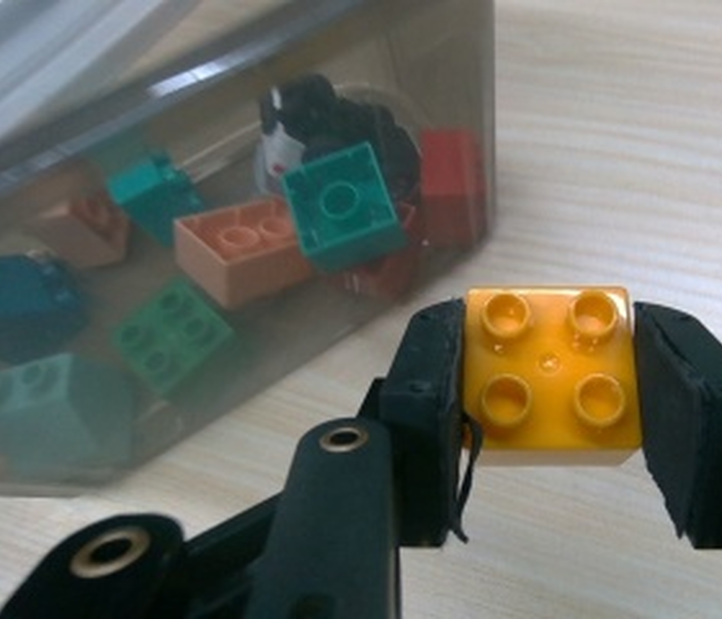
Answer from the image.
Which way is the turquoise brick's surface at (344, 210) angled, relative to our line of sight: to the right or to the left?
To the right.

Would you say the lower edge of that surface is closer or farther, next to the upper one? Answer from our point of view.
Farther.

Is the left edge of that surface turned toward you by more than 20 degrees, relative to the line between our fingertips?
Yes.

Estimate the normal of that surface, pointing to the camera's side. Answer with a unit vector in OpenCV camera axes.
[0.51, 0.73, -0.46]

